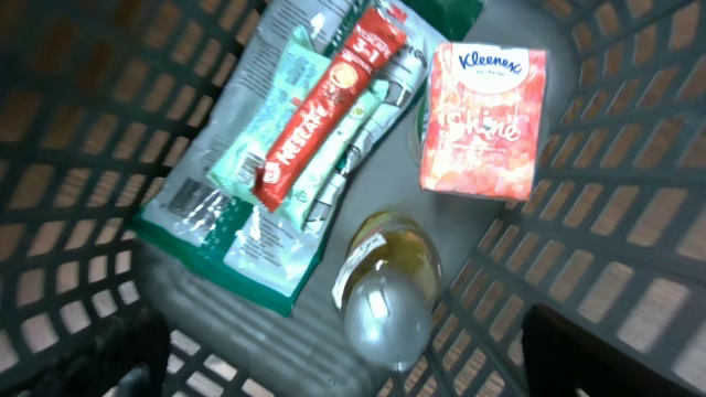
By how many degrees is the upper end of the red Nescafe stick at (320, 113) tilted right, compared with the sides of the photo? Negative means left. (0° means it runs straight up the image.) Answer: 37
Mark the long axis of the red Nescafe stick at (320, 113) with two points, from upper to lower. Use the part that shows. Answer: (389, 20) and (255, 200)
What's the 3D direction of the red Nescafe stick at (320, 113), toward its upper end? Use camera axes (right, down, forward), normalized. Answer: [0.60, -0.80, -0.01]
